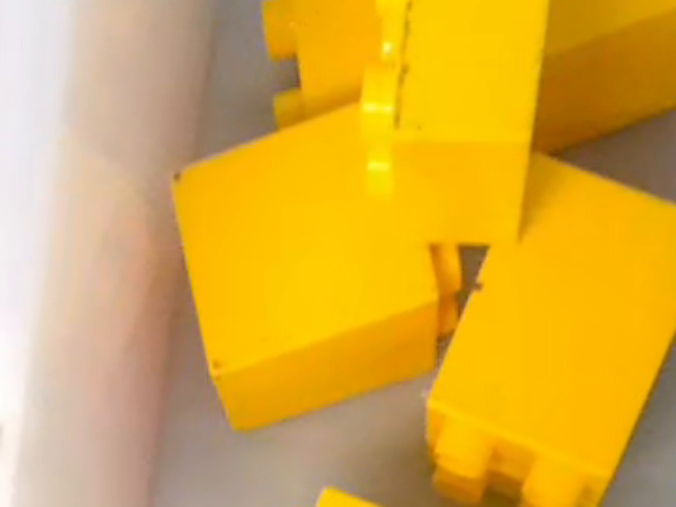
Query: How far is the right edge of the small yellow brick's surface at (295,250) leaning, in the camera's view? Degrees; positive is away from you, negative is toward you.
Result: -3
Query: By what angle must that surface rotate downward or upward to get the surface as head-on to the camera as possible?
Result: turn it downward by 21°
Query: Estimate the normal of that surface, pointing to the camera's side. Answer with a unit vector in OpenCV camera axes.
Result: x=-0.02, y=-0.36, z=-0.93
